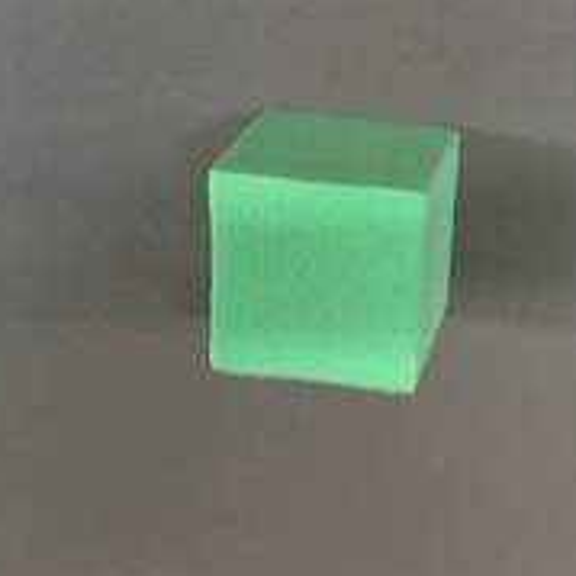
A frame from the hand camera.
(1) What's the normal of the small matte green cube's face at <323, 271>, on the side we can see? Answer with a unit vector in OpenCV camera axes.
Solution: [-0.28, 0.38, -0.88]
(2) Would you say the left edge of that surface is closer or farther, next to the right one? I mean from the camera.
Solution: farther
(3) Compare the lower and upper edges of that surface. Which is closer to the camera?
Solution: upper
